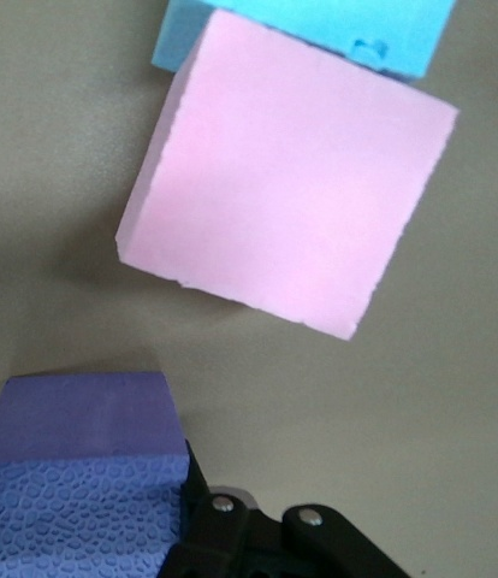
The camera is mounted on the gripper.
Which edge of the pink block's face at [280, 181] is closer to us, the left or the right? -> The left edge.
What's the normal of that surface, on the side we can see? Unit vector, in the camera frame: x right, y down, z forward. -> [0.29, 0.20, -0.93]
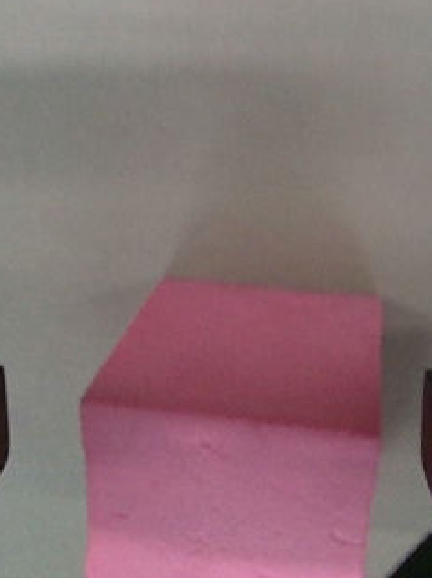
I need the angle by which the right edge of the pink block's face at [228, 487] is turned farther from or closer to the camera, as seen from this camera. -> 14 degrees closer to the camera.
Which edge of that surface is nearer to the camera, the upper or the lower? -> The upper edge.
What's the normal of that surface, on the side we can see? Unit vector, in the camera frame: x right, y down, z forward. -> [-0.21, 0.41, -0.89]
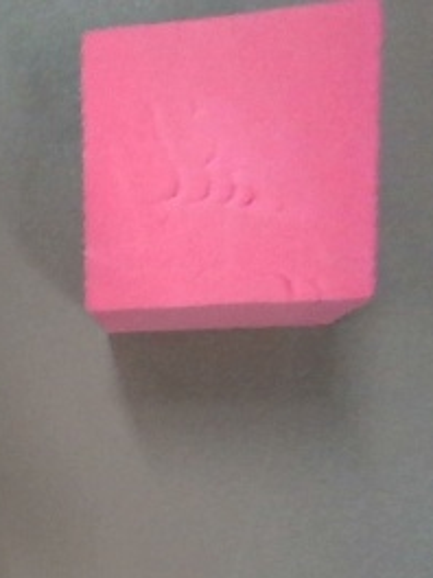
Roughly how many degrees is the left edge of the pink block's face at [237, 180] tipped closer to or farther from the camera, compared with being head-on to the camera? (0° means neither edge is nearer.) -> 3 degrees closer to the camera.
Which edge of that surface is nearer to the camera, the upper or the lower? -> The lower edge.
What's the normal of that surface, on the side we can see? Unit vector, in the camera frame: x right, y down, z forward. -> [0.03, -0.13, -0.99]
